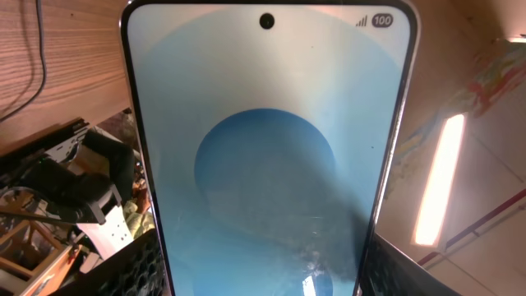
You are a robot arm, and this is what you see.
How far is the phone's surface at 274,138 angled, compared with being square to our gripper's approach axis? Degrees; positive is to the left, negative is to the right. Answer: 1
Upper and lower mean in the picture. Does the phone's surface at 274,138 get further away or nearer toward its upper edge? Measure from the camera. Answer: Nearer
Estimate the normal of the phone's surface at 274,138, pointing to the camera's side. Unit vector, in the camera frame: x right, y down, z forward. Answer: [-0.02, 0.38, -0.92]
